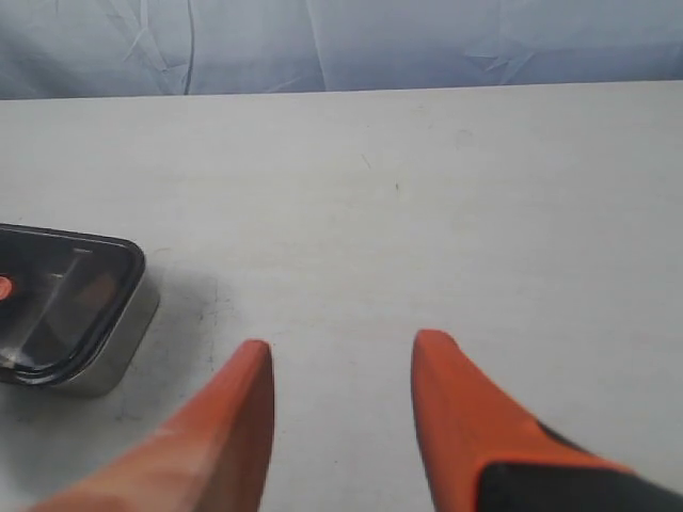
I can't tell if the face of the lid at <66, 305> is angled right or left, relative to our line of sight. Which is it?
left
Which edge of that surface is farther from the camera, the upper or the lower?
upper
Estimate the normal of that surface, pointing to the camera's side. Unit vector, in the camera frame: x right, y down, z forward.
[-0.37, -0.60, -0.71]
